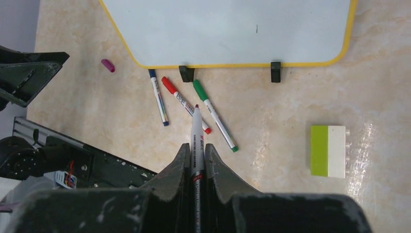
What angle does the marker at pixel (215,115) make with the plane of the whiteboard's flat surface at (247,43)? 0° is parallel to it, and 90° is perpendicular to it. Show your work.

Ends: upper (194,80); lower (236,151)
Axis, lower to upper (right, down, forward): x=-0.49, y=-0.84, z=0.25
Other normal: x=-0.39, y=0.71, z=-0.59
Result: 33 deg

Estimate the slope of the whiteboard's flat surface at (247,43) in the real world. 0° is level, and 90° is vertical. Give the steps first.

Normal (right, down, forward): x=-0.39, y=0.71, z=-0.59
Up: x=-0.45, y=-0.02, z=-0.89
Result: 47 deg

